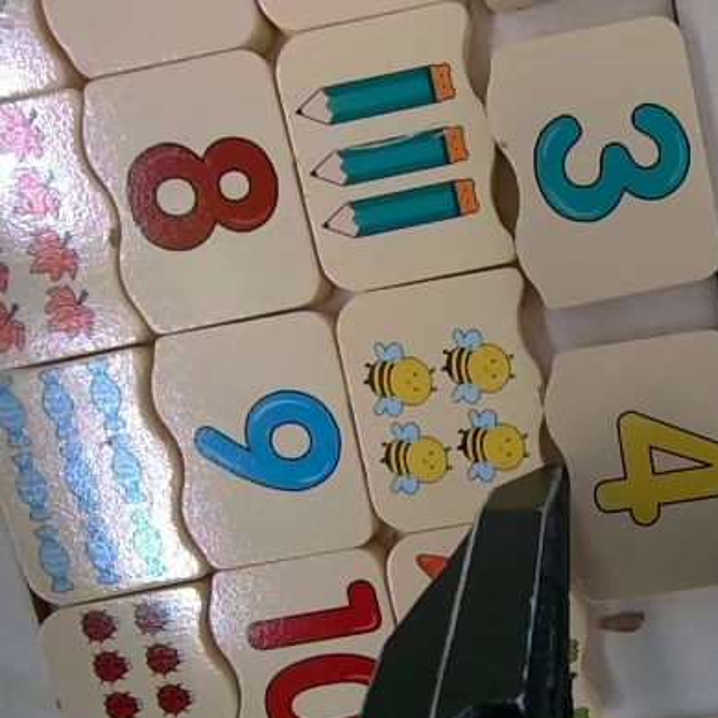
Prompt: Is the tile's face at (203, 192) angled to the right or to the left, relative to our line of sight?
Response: left

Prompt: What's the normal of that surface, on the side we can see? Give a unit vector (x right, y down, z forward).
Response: [-0.29, 0.08, -0.95]

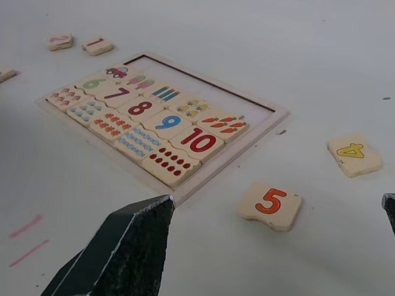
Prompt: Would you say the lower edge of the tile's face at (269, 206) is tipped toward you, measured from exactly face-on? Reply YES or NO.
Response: YES

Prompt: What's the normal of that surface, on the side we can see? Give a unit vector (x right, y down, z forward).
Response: [-0.18, -0.78, -0.59]

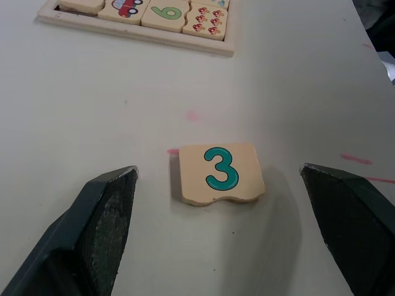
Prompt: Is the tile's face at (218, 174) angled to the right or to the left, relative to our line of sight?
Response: right

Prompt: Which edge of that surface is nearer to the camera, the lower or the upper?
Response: lower

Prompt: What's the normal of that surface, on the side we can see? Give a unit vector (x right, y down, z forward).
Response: [0.11, -0.55, -0.83]

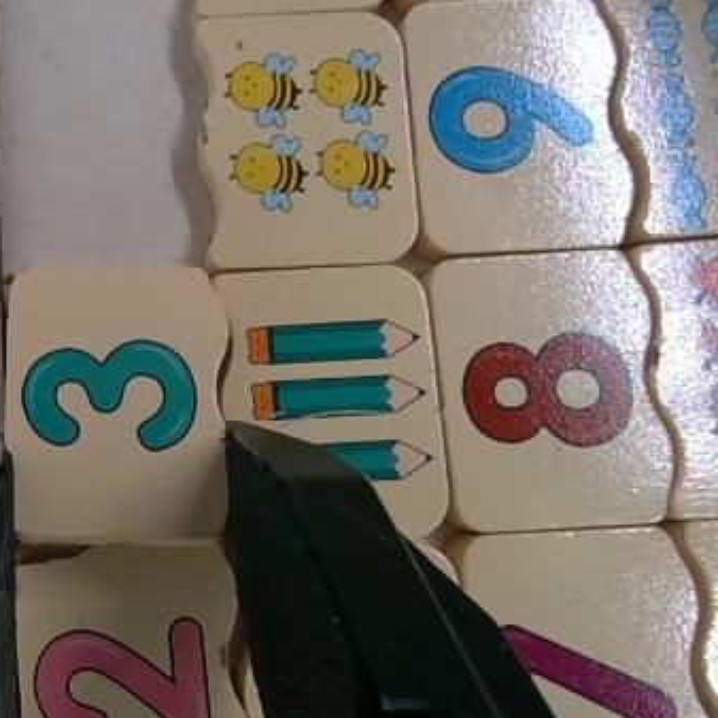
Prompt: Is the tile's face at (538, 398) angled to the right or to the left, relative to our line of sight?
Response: right

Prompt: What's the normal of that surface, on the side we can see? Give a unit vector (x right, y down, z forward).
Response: [0.30, -0.13, -0.94]

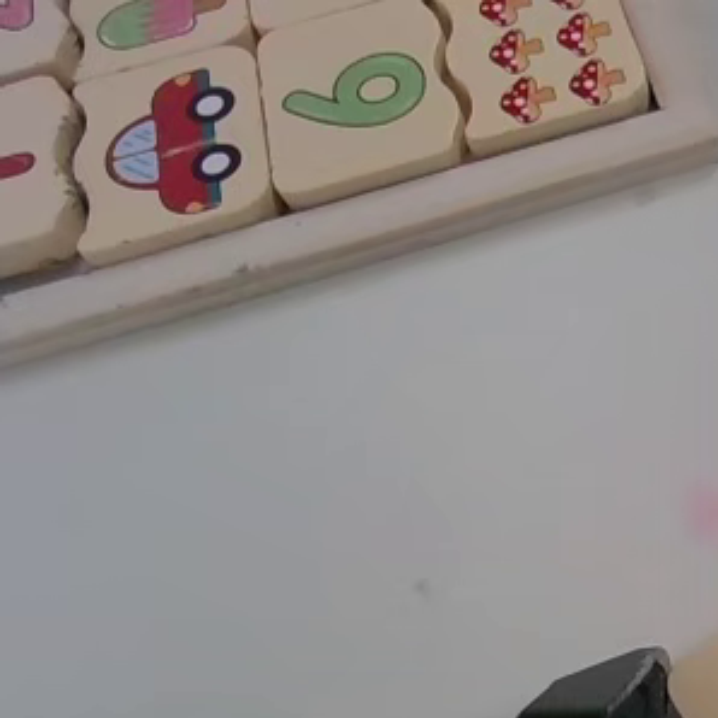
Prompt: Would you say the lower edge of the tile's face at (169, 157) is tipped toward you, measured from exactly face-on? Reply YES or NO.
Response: YES

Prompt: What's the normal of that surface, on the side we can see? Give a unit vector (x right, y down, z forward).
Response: [-0.39, -0.59, -0.71]

